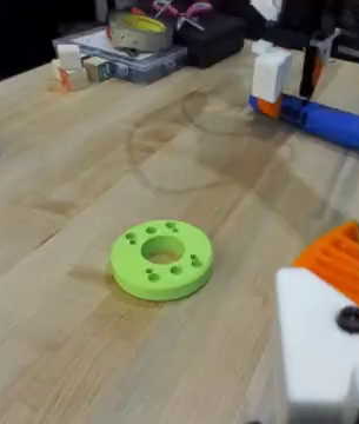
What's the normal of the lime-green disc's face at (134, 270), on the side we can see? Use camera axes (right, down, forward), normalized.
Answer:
(0.00, -0.79, -0.62)
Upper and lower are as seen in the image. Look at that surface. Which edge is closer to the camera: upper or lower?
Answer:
the lower edge
